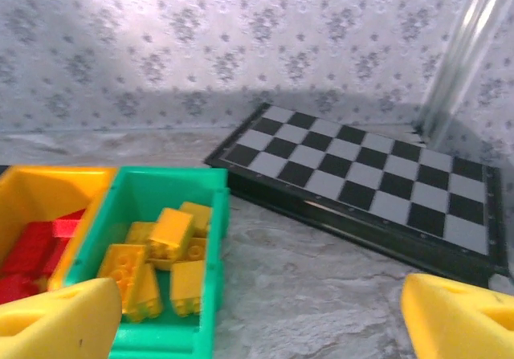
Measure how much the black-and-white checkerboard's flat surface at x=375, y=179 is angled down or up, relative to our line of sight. 48 degrees up.
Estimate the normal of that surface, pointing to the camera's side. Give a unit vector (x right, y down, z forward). (0.01, -0.72, -0.69)
